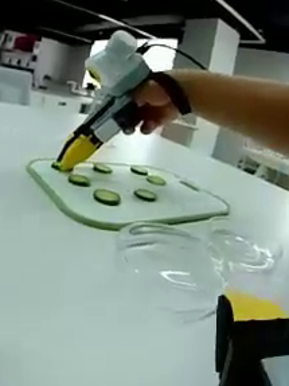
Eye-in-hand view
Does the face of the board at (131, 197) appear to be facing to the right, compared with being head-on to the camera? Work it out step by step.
Normal (right, down, forward): (0.28, -0.91, -0.30)
Result: Yes.
